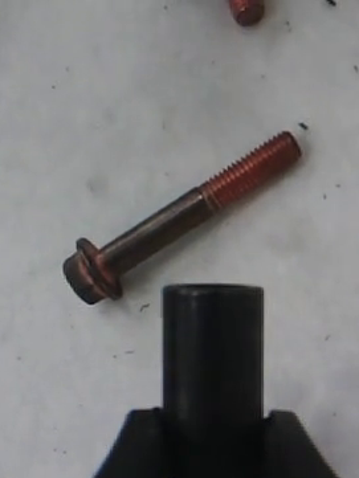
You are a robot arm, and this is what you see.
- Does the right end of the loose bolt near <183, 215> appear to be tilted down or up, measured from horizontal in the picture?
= Up
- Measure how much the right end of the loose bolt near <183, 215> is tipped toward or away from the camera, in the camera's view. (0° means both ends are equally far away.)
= Toward by 1 deg
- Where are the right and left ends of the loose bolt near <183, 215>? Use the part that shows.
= <298, 143> and <70, 286>
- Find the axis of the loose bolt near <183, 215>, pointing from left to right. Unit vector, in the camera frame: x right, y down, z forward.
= x=0.85, y=-0.53, z=-0.04
